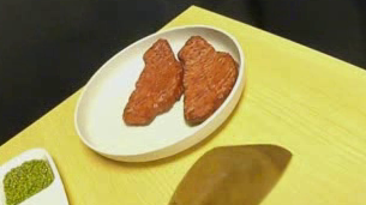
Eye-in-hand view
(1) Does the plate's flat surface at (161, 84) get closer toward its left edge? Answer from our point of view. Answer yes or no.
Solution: No
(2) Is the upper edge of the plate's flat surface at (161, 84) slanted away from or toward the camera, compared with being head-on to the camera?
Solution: Away from the camera
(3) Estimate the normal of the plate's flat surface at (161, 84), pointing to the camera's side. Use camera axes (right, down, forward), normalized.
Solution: x=-0.48, y=-0.61, z=-0.63
